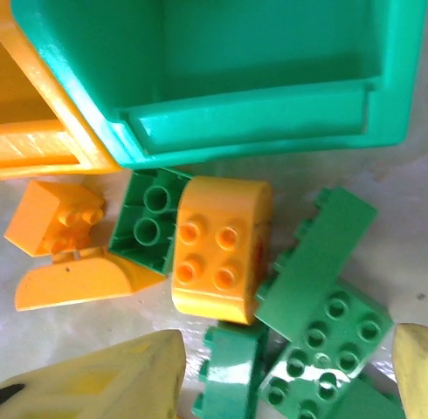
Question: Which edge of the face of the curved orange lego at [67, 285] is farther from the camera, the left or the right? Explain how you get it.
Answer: Normal (right, down, forward): [-0.38, -0.01, -0.92]
Result: the left edge

